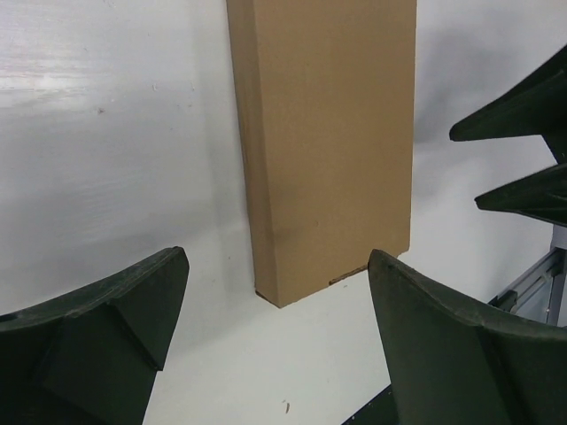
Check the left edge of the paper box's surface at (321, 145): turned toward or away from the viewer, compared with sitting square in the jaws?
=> toward
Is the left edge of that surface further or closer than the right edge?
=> closer
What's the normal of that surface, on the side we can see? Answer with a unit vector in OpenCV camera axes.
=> x=0.57, y=0.18, z=-0.80
